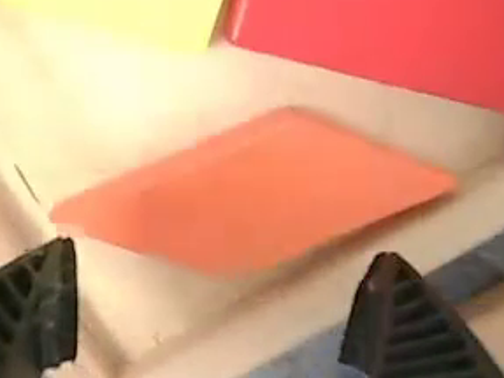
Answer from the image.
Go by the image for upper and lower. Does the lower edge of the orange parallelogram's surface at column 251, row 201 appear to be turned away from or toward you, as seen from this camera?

Away from me

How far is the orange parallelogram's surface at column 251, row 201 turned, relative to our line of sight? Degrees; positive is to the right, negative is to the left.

12

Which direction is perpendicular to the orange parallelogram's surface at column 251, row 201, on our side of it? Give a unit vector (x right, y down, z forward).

x=0.20, y=0.34, z=-0.92

